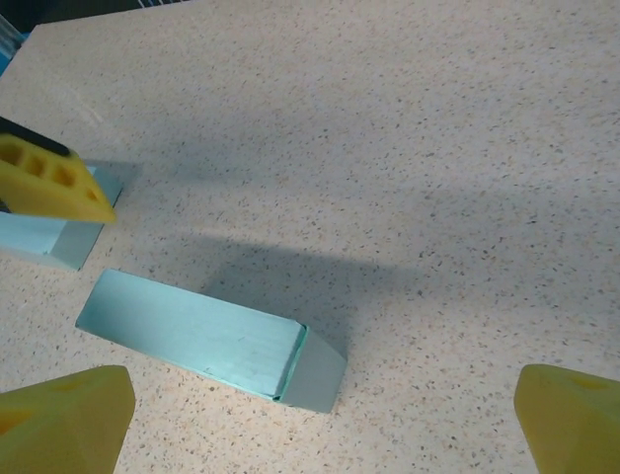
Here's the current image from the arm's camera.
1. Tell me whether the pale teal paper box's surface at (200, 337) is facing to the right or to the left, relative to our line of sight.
To the left
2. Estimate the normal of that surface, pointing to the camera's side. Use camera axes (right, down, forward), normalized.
x=-0.26, y=-0.46, z=-0.85
